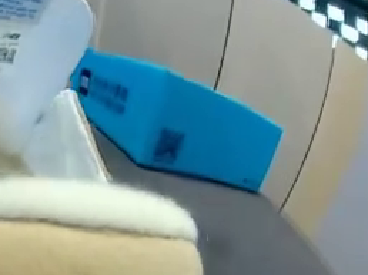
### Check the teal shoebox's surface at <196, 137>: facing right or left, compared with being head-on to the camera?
right

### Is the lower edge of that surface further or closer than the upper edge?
further

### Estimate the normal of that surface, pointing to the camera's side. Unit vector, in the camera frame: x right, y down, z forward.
x=0.57, y=0.36, z=-0.74

